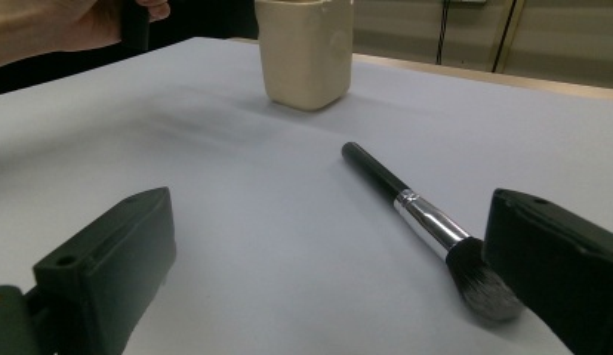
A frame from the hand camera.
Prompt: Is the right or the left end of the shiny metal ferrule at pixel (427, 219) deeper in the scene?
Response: Left.

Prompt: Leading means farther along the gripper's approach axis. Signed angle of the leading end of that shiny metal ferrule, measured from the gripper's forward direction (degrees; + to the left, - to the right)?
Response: 21

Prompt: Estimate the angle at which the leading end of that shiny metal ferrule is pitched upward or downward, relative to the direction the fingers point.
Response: 15° up.

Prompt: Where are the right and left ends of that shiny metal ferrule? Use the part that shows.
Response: (456, 247) and (399, 194)

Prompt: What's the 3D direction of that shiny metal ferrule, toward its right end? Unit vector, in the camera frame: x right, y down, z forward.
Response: [0.36, 0.51, -0.78]

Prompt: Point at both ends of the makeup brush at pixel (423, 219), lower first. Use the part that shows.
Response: (518, 315) and (346, 143)

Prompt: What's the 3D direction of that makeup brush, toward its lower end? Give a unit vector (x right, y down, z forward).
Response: [0.32, 0.51, -0.80]

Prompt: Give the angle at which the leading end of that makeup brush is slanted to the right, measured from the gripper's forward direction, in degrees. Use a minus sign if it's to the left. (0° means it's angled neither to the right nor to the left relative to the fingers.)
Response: -18

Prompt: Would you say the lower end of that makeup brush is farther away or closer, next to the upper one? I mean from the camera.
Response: Closer.

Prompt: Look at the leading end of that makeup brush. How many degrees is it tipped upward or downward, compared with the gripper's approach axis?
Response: 14° up.

